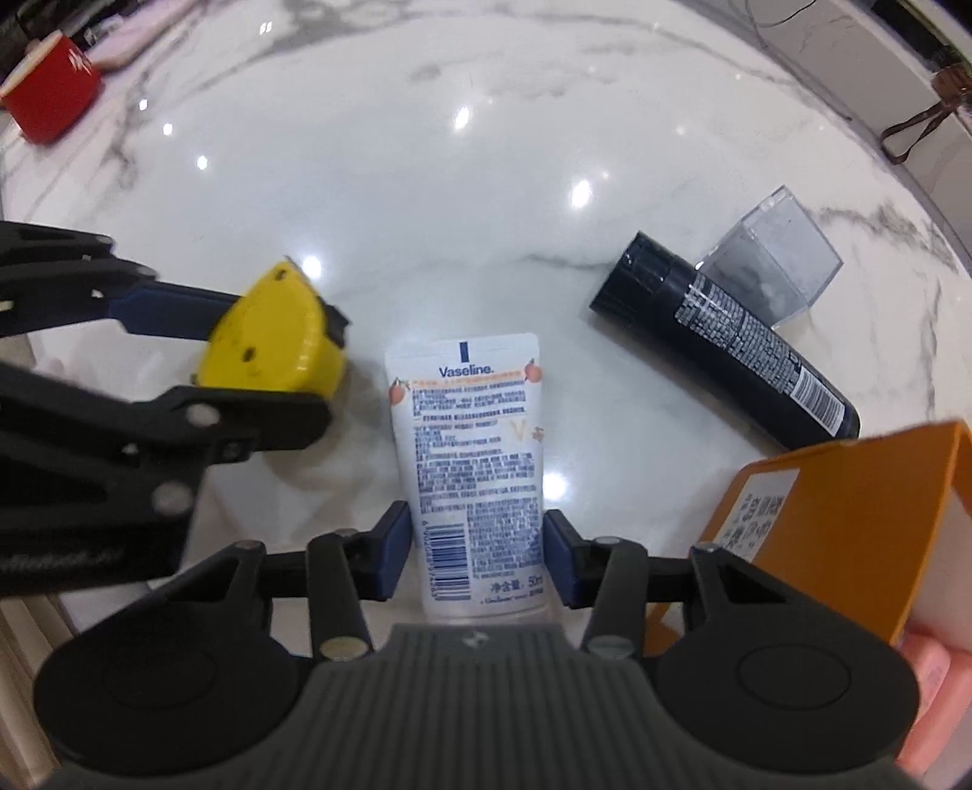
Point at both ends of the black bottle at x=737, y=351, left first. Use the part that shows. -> x=618, y=258 and x=844, y=455
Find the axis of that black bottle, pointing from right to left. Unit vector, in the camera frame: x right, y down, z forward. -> x=-0.80, y=-0.59, z=0.09
